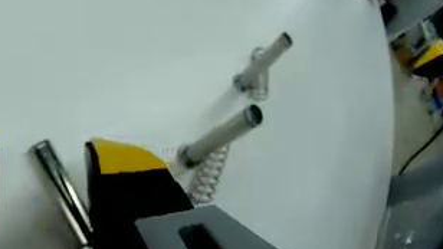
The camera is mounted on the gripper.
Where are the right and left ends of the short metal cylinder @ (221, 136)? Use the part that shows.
(260, 109) and (179, 160)

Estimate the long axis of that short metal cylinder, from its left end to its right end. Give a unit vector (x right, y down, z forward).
[0.64, -0.40, -0.66]

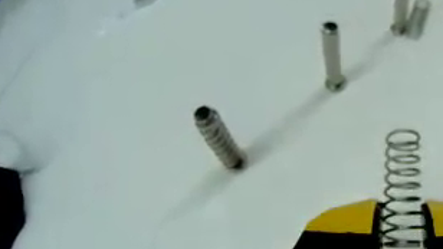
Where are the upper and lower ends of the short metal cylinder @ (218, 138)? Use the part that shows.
(198, 107) and (240, 168)

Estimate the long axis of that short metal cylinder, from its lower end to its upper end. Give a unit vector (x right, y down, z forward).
[-0.37, -0.58, -0.73]

